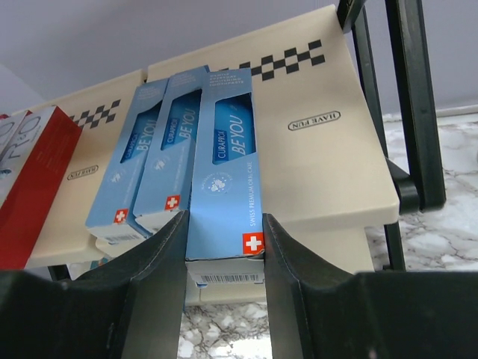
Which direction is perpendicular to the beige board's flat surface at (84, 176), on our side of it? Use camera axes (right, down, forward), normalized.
[-0.35, -0.54, -0.77]

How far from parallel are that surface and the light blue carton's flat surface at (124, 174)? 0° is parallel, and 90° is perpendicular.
3 degrees

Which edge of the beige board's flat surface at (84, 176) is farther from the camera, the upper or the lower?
the upper edge

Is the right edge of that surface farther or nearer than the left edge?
nearer

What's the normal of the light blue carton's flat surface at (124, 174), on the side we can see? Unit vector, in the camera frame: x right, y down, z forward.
[-0.33, -0.58, -0.75]

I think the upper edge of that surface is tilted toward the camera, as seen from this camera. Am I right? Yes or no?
no

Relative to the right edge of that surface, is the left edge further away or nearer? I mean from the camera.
further away

